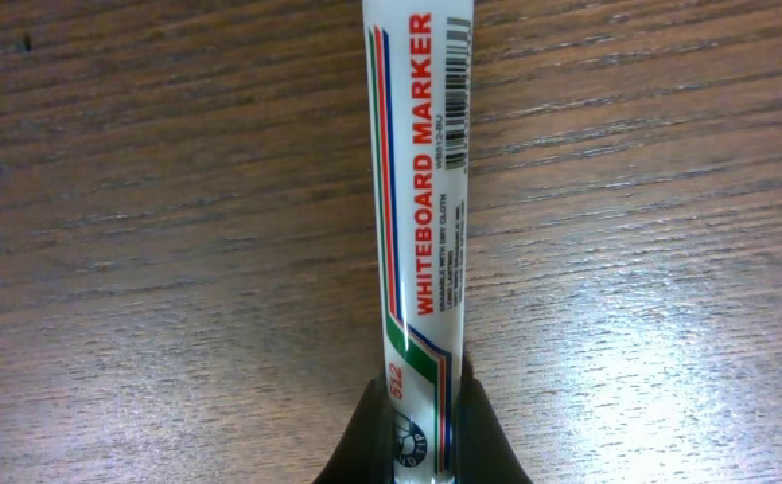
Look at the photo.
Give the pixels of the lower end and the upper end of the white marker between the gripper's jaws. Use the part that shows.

[425, 483] and [419, 0]

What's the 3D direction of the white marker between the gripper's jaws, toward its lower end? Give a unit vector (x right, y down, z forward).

[0.04, 0.94, 0.33]

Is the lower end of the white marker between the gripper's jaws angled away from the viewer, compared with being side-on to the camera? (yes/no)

yes

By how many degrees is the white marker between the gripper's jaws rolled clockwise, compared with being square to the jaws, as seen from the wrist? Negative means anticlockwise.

-1

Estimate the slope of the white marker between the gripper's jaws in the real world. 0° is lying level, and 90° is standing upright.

1°

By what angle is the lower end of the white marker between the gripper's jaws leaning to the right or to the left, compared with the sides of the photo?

right by 1°

